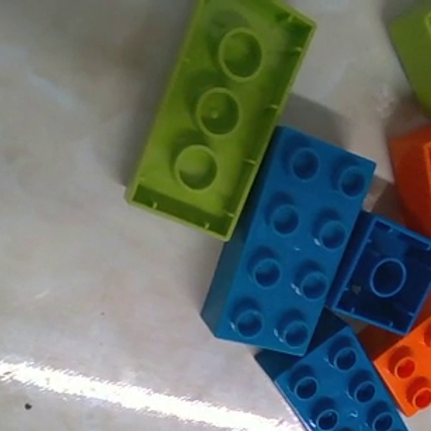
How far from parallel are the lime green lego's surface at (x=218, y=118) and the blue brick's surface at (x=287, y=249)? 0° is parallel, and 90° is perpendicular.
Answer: 1 degree
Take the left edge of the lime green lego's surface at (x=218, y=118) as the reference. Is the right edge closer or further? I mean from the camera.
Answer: further
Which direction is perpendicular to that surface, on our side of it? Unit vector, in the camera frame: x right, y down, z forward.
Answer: x=0.24, y=0.17, z=-0.96
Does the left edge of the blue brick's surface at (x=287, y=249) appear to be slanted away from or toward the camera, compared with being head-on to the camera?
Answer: toward
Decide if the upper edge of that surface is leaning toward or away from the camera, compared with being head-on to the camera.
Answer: toward
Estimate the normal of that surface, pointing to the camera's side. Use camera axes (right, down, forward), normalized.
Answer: x=0.24, y=0.17, z=-0.95
